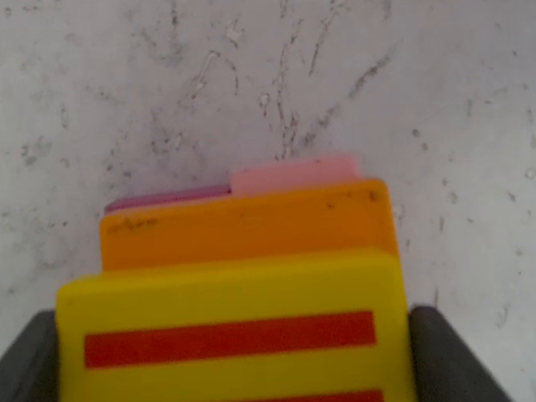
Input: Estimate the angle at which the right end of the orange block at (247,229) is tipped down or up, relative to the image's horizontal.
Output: up by 8°
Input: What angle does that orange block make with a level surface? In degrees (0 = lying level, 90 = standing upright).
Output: 0°
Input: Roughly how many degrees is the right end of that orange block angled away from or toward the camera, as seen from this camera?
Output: 0°
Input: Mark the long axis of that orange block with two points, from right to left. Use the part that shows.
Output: (391,209) and (100,249)
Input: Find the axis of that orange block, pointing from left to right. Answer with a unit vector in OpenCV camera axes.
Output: x=0.99, y=-0.13, z=0.04
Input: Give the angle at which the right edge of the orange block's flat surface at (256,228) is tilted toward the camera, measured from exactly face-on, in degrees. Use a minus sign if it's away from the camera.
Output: -2
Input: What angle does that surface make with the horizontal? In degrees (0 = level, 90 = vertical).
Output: 2°
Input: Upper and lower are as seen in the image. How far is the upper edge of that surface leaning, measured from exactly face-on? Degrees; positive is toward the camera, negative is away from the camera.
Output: 7
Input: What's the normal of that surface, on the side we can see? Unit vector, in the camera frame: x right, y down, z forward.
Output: x=0.05, y=0.08, z=-1.00
